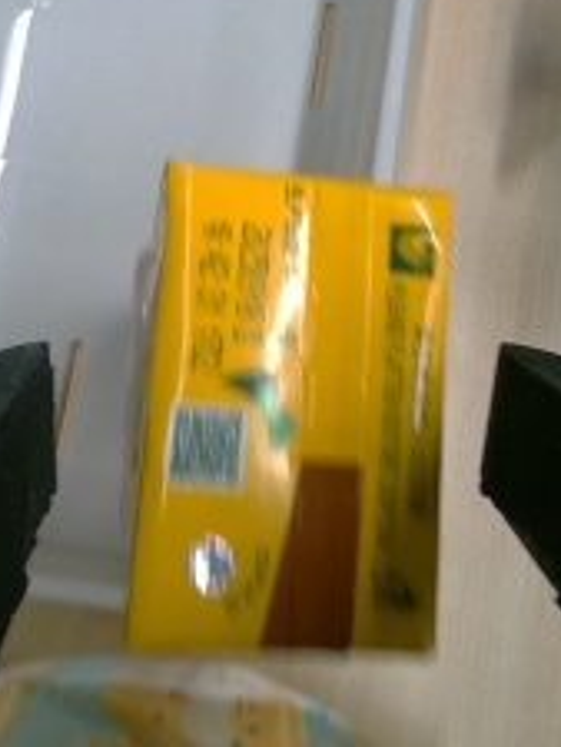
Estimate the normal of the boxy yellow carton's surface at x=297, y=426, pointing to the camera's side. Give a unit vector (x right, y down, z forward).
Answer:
x=0.17, y=-0.10, z=-0.98
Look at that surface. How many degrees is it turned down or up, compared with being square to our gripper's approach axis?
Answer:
Up by 25 deg
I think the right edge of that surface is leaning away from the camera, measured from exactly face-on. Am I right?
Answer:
Yes
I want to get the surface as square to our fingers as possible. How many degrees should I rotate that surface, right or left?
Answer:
Turn it left by 5 deg
